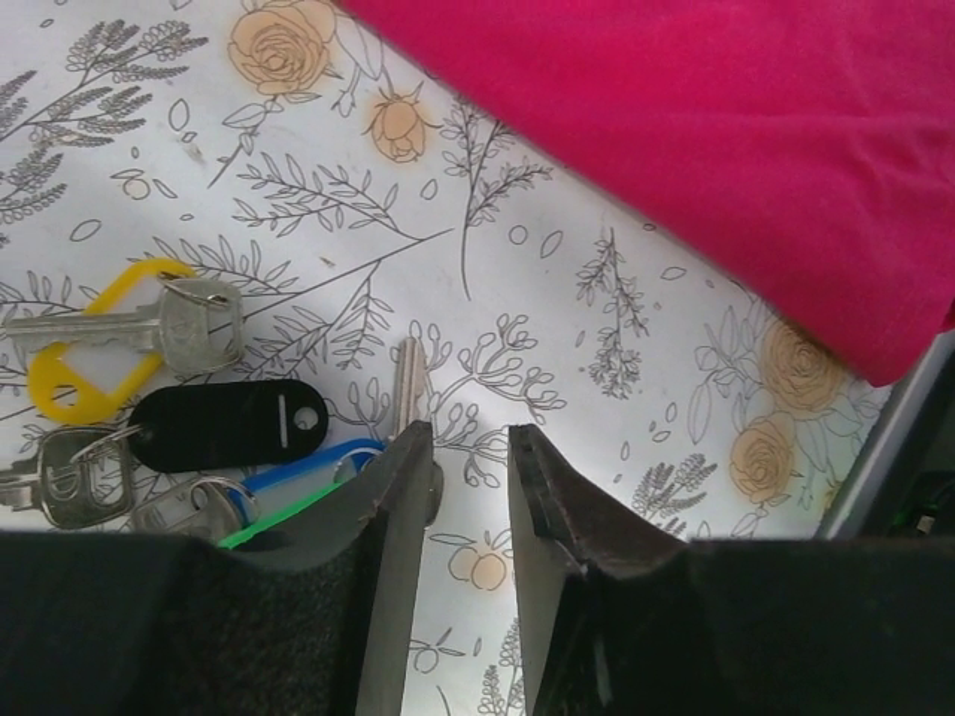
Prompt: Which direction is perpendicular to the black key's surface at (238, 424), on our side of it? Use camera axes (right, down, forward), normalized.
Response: (0.34, -0.11, -0.93)

